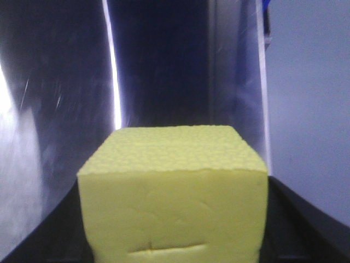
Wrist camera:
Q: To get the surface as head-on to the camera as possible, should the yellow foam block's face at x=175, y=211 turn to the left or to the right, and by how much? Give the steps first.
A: Normal (right, down, forward): (0.05, 0.26, -0.96)
Result: turn it 4° left
